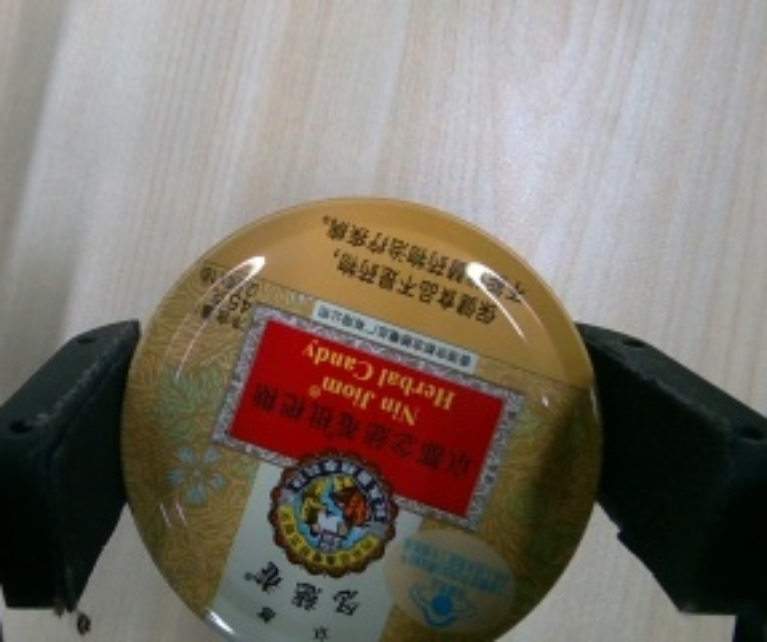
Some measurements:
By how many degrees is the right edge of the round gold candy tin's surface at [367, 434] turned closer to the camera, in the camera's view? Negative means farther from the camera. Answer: -5
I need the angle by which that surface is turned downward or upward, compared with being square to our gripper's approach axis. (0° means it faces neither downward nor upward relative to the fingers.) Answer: 18 deg up
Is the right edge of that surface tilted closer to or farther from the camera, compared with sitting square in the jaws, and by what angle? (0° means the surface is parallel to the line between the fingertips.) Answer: 1 deg closer
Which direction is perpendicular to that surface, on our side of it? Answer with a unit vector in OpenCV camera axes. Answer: x=0.12, y=0.00, z=-0.99
